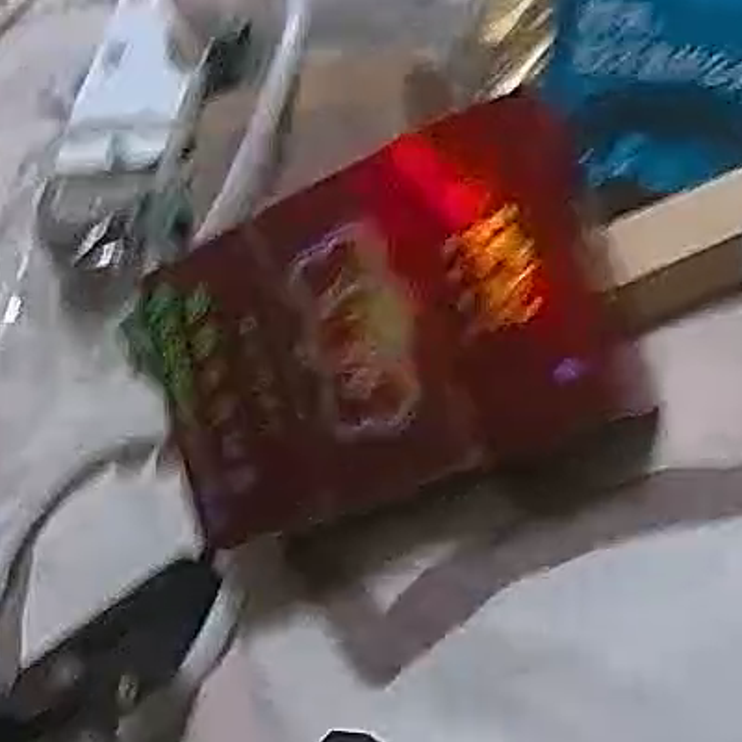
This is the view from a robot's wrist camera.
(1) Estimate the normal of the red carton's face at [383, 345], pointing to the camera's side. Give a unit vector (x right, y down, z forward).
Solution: (-0.51, 0.00, -0.86)
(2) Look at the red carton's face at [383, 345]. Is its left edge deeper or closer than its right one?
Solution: Deeper
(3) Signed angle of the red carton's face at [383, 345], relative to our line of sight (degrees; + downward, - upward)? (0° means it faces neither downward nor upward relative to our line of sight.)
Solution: -1
